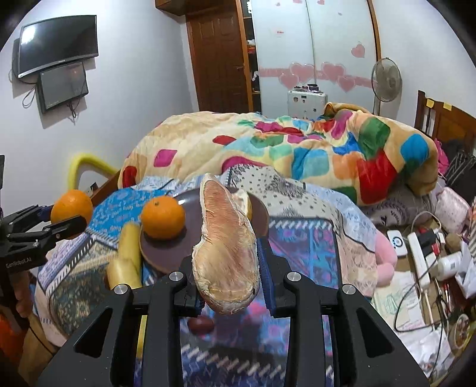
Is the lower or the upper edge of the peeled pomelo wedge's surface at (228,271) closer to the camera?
the lower edge
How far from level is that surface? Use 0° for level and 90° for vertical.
37 degrees
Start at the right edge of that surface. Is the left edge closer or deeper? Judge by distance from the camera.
closer
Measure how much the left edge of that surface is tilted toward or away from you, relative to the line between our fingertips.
29 degrees toward me
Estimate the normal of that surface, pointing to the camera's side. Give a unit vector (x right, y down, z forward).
x=0.51, y=-0.66, z=-0.55
